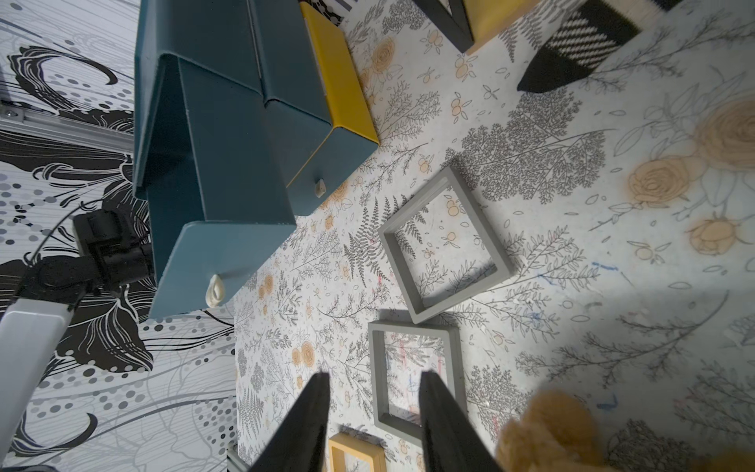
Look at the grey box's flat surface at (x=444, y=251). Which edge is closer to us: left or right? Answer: Right.
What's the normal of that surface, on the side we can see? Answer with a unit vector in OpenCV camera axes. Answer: [-0.69, -0.03, -0.73]
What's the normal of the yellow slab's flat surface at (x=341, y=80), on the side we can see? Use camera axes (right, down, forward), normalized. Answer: [0.68, -0.42, -0.60]
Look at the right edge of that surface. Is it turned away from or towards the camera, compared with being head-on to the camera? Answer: Away.
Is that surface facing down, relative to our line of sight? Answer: No.
